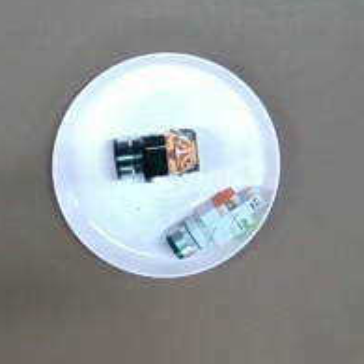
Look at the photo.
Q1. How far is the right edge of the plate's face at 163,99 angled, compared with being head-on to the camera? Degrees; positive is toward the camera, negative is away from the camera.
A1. -2

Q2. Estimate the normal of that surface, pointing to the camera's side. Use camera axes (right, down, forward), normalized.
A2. x=0.07, y=0.16, z=-0.99

